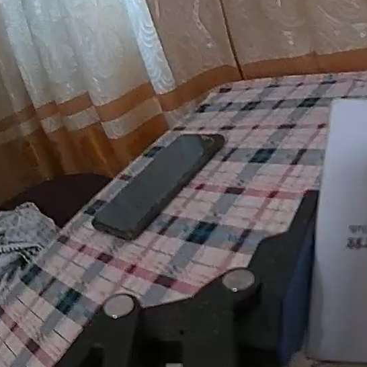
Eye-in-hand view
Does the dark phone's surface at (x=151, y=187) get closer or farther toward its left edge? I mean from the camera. farther
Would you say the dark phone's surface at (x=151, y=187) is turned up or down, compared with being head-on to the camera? up
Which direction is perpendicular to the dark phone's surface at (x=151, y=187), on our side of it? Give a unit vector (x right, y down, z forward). [-0.40, -0.78, -0.48]
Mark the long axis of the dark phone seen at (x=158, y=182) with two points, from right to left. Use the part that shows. (x=217, y=129) and (x=102, y=237)
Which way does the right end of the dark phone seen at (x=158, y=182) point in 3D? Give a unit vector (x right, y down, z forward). [0.64, -0.61, 0.46]
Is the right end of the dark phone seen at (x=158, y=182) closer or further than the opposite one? further
